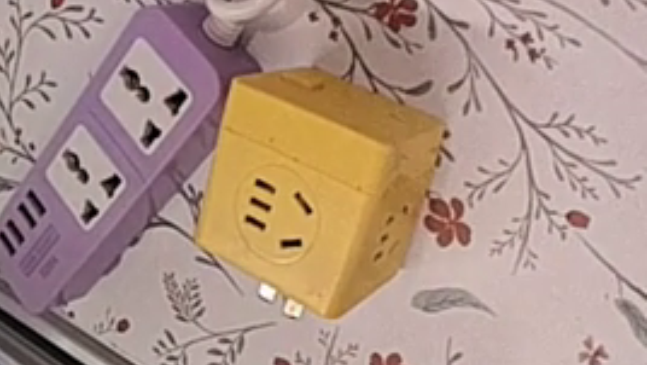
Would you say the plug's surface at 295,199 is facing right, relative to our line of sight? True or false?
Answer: False.
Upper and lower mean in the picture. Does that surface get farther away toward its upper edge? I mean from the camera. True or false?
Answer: False.
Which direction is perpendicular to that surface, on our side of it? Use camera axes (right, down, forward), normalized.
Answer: [-0.43, 0.16, -0.89]
